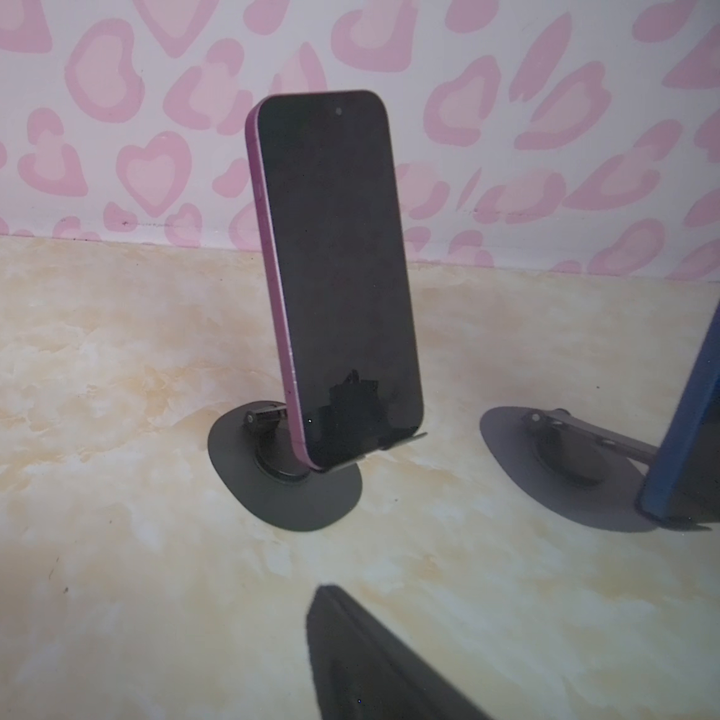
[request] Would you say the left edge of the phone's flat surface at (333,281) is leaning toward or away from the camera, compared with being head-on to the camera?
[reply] toward the camera
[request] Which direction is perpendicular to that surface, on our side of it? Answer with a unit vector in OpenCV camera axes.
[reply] x=0.73, y=0.02, z=-0.68
